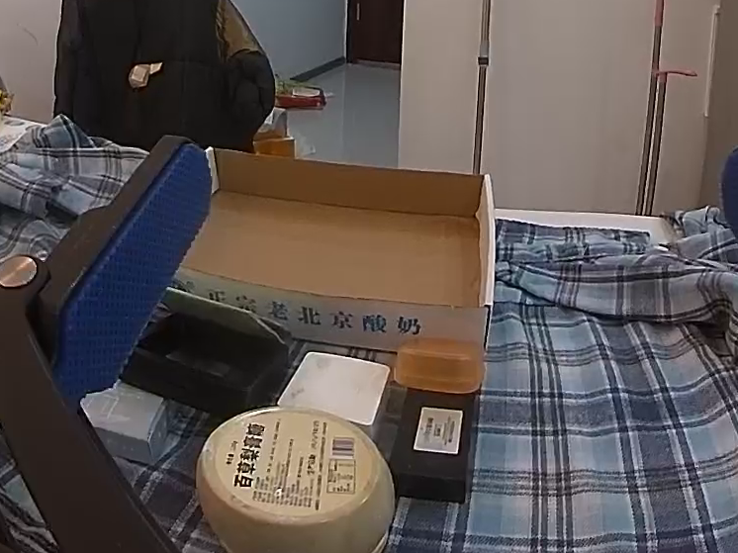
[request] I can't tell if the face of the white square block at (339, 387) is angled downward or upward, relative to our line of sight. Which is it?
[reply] Upward.
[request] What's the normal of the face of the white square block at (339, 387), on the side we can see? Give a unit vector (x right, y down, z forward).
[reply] (0.02, -0.86, -0.52)
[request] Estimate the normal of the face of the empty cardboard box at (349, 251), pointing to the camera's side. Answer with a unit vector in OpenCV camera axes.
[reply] (0.00, -0.82, -0.57)
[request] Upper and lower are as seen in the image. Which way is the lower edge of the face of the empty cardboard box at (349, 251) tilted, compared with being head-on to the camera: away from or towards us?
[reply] Towards us.
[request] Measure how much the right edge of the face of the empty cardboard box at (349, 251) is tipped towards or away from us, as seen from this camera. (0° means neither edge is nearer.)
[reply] 0 degrees.
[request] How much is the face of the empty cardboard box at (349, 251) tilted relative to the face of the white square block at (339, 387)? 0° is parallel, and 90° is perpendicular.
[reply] 4 degrees.
